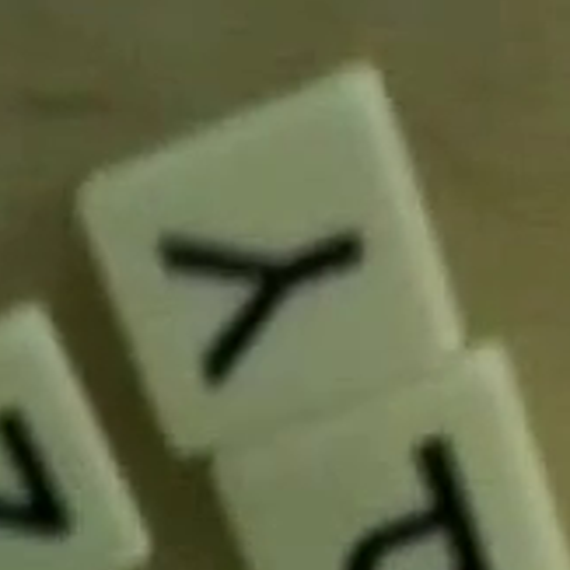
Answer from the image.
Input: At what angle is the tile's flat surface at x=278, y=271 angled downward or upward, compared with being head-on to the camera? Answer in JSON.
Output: {"direction": "down", "degrees": 16}
